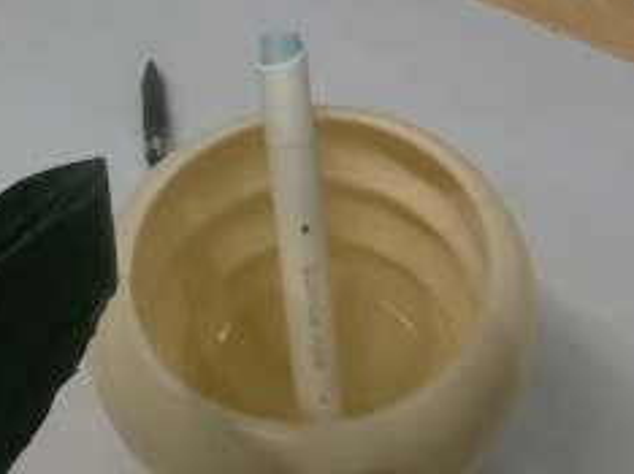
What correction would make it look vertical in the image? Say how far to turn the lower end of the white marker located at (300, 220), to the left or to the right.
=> Turn it left by 7°
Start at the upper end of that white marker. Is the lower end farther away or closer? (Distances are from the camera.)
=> Farther away
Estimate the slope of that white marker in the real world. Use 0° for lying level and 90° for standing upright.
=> 48°
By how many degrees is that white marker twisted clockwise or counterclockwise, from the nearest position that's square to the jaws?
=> CCW by 7°
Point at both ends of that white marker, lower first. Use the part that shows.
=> (324, 419) and (277, 35)
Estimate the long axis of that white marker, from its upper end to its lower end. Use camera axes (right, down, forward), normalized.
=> (0.12, 0.96, 0.26)
